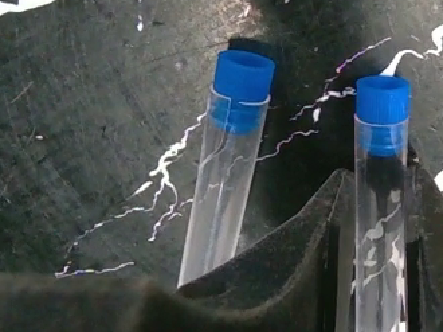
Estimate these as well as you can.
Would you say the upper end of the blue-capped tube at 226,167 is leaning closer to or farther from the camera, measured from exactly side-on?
Closer.
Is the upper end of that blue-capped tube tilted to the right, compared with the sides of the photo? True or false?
True.
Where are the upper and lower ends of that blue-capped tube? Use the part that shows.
249,53 and 202,288
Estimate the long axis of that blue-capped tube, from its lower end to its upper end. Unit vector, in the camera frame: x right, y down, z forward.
[0.15, -0.84, -0.52]
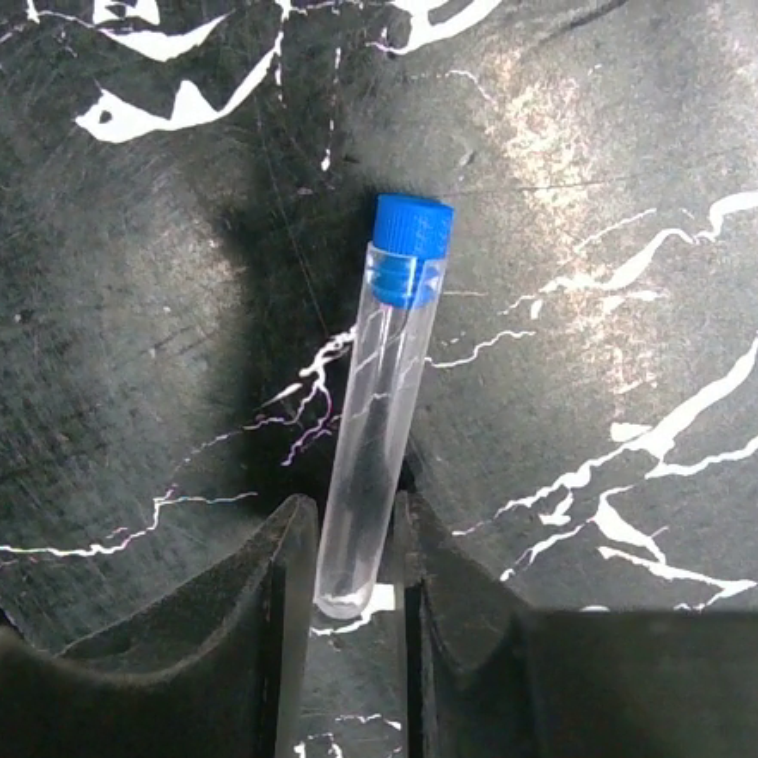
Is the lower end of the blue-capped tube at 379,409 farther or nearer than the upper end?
Farther.
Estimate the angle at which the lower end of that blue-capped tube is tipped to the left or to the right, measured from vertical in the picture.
11 degrees left.
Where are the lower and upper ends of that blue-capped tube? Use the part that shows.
339,618 and 419,198
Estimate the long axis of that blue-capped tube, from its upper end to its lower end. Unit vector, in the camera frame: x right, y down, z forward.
[-0.17, 0.92, 0.36]
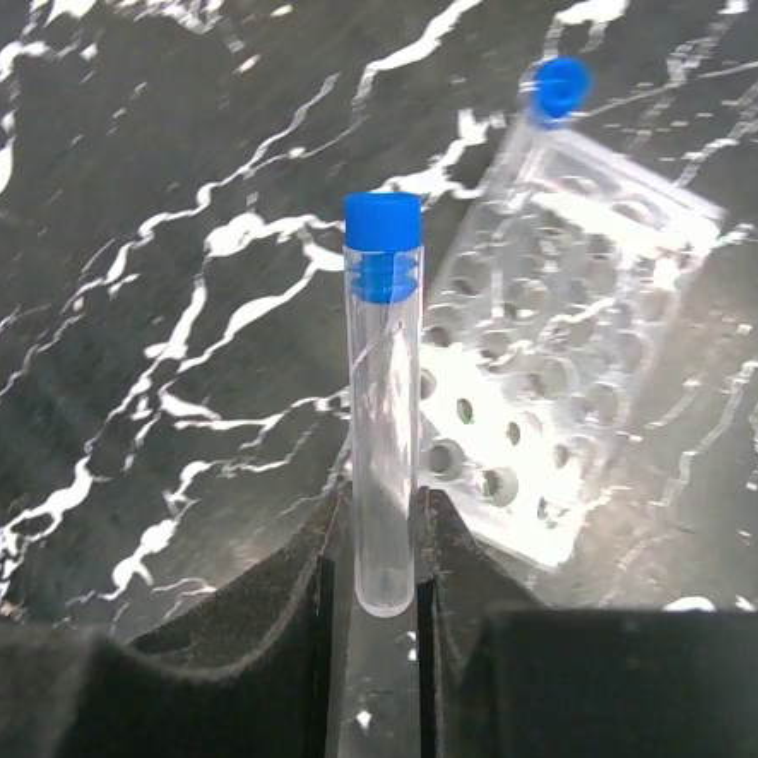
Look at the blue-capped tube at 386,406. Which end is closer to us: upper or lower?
Upper.
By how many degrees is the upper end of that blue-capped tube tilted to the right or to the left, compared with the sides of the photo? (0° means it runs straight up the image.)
1 degree right.
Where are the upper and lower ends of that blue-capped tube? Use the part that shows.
390,193 and 383,616
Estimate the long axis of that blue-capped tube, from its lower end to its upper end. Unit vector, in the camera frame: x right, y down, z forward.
[0.01, -0.89, -0.45]
